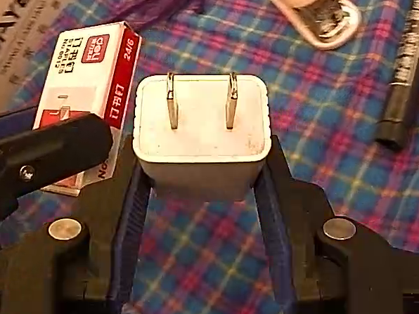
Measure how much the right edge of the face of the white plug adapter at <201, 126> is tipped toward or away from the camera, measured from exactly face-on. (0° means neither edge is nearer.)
1° toward the camera

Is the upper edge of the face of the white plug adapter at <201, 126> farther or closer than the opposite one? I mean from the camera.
farther

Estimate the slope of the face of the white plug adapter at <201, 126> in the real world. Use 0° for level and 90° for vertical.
27°

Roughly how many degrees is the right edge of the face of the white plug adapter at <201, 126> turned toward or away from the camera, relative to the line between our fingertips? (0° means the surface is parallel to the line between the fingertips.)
2° toward the camera

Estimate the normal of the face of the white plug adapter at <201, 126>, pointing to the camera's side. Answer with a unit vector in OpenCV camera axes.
x=-0.01, y=-0.34, z=-0.94

